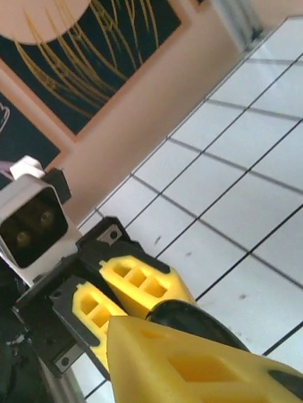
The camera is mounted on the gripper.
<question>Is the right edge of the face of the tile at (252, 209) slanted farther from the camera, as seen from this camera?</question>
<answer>nope</answer>
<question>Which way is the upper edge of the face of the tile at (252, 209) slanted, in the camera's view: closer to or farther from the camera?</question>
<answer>farther</answer>
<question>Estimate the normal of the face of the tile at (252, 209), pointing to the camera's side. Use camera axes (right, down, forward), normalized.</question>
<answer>x=-0.50, y=-0.57, z=-0.65</answer>
